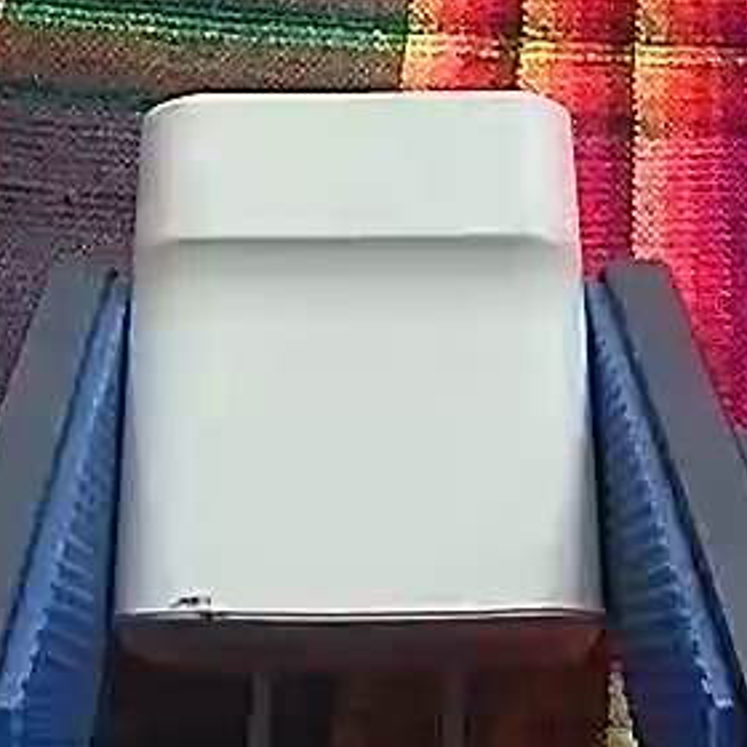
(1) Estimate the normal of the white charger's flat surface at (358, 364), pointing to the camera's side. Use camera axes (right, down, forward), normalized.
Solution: [-0.02, -0.30, -0.95]
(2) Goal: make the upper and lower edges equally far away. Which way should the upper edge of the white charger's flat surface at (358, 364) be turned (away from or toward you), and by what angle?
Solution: turn it toward me by 18°
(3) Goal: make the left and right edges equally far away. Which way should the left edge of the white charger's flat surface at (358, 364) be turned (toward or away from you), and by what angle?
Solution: turn it toward me by 2°
